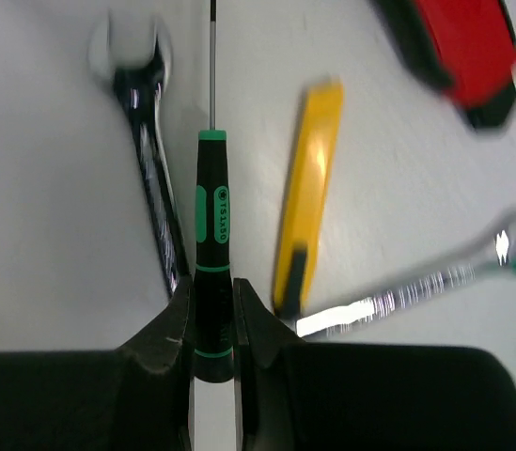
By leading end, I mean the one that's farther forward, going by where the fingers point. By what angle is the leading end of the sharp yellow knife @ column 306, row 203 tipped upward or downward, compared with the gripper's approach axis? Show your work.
Ends: upper column 327, row 81; lower column 285, row 319
Axis, lower to upper (right, down, forward): (0.13, -0.96, -0.26)
Fingers: (-0.08, -0.74, 0.67)
Result: 58° upward
